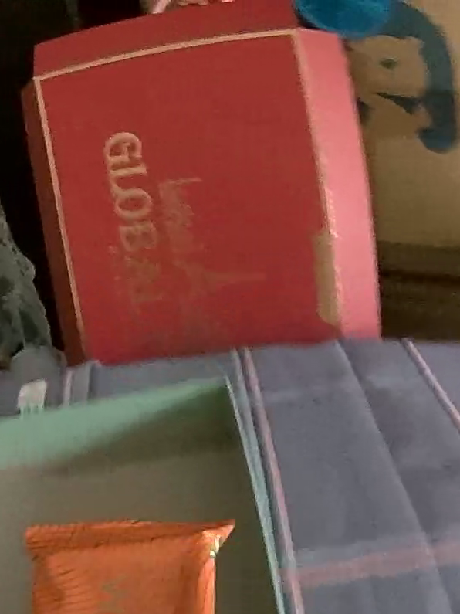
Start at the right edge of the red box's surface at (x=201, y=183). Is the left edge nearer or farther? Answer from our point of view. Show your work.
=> Normal (right, down, forward): x=-0.13, y=0.16, z=-0.98
Result: farther
